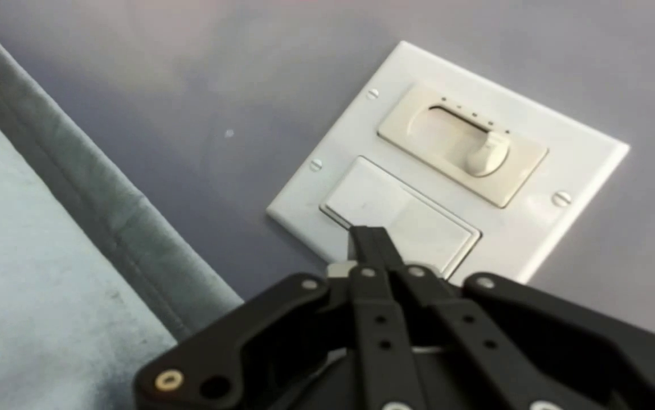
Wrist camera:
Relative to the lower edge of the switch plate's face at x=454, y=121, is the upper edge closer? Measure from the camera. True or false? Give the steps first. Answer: Normal (right, down, forward): x=-0.24, y=-0.29, z=-0.93
Result: False.
